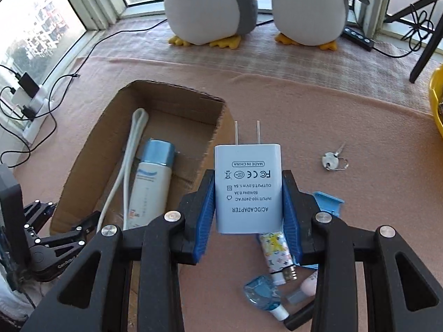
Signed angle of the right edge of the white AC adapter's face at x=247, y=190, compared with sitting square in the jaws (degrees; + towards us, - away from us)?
-1
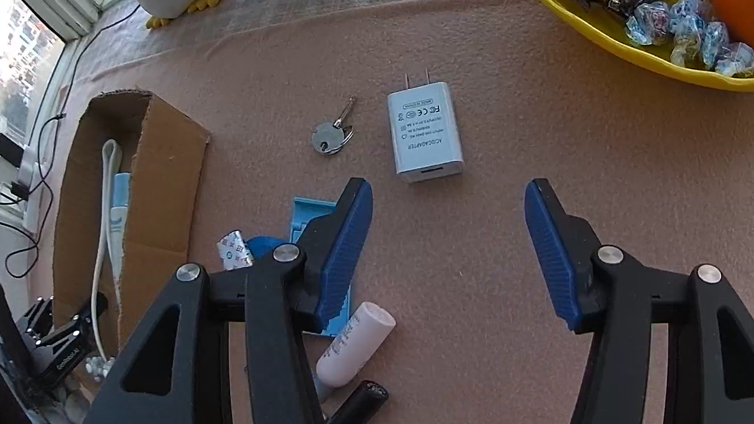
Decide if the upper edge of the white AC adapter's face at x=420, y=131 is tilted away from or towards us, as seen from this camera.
Away
